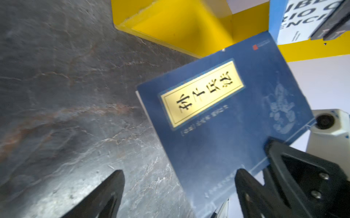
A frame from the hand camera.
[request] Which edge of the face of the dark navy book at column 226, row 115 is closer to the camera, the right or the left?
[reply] Left.
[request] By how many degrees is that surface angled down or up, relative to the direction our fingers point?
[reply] Up by 32 deg.
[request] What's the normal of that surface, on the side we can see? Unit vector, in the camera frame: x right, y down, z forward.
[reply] x=0.24, y=-0.08, z=-0.97
